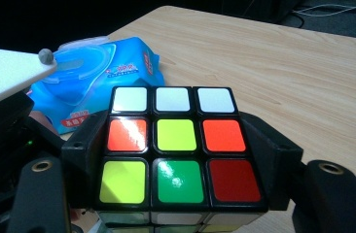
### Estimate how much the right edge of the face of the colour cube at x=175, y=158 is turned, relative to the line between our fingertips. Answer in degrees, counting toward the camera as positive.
1

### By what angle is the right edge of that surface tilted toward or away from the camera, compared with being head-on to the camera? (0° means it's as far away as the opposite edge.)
Away from the camera by 6 deg

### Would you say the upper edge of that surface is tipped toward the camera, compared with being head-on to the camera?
No

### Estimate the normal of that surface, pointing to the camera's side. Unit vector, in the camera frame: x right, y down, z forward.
(0.09, -0.63, -0.77)

